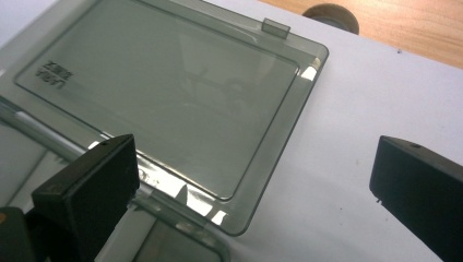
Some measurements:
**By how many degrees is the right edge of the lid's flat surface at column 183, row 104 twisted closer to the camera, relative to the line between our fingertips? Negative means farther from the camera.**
5

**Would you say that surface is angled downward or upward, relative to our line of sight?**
up

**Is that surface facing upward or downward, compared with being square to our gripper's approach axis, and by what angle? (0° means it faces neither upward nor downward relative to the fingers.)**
33° up

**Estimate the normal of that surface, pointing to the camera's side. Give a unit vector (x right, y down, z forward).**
x=-0.07, y=-0.27, z=-0.96

